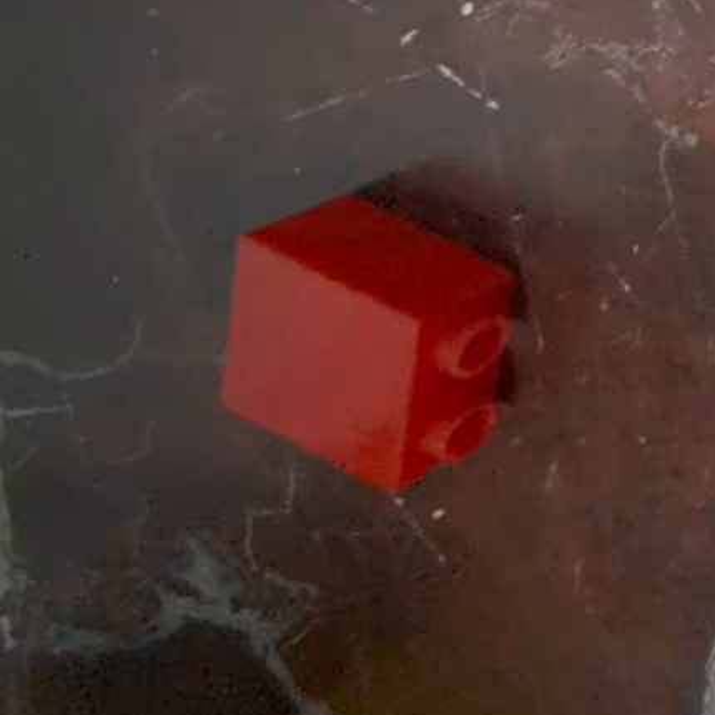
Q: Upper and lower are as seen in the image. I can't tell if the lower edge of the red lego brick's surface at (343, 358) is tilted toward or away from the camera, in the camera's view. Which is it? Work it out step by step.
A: Normal (right, down, forward): x=-0.78, y=0.38, z=-0.49
Result: Away from the camera.
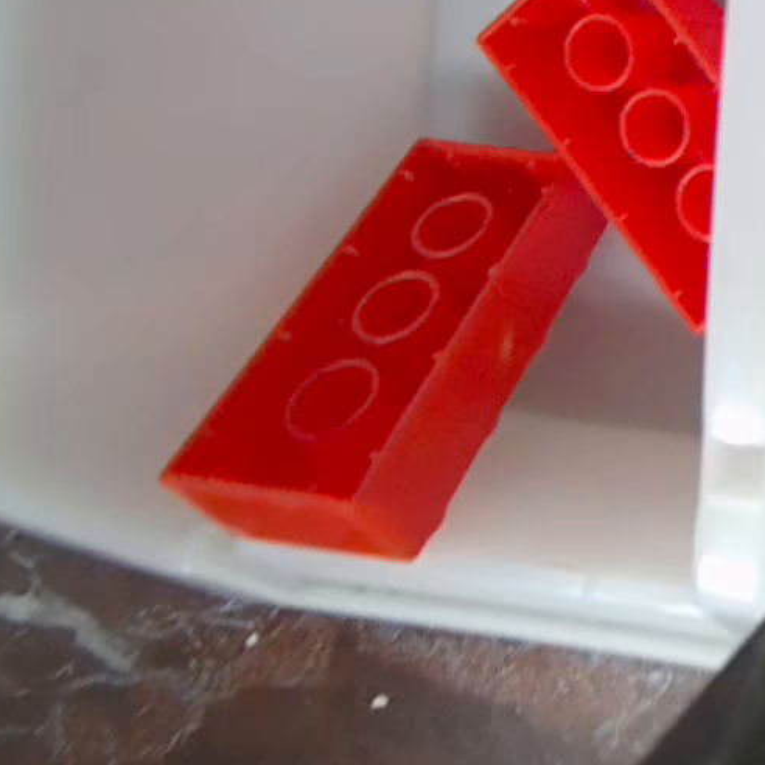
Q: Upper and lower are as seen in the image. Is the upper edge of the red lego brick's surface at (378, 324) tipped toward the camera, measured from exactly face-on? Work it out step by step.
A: Normal (right, down, forward): x=-0.36, y=-0.54, z=-0.76
Result: No.
